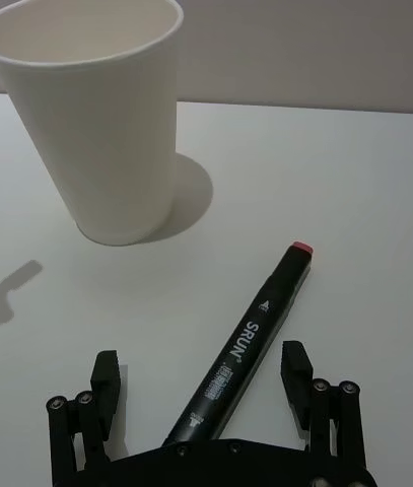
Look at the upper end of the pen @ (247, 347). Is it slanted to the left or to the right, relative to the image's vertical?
Right.
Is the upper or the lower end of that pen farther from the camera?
Upper.
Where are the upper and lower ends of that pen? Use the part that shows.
(307, 245) and (180, 457)
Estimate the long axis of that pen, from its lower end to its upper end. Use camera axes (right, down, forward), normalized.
[0.51, -0.61, 0.60]
